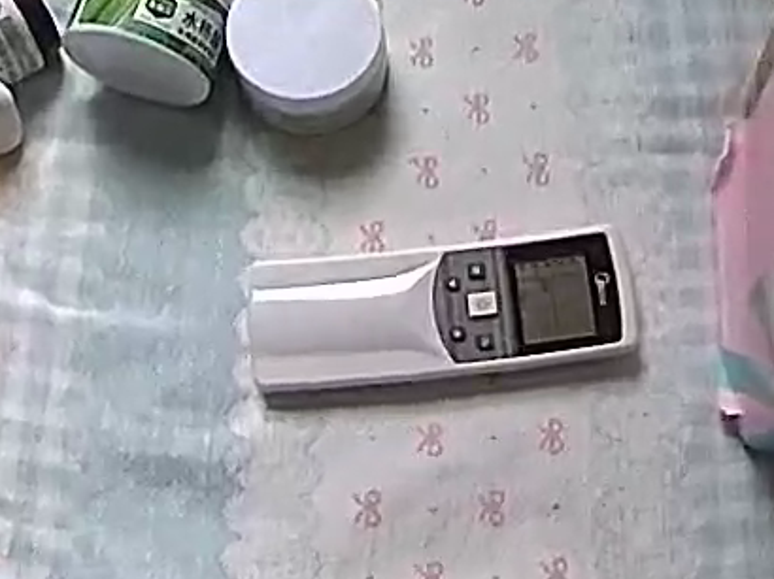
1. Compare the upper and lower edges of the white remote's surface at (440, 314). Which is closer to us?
lower
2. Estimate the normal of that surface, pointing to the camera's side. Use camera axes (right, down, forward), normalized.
x=-0.03, y=-0.20, z=-0.98
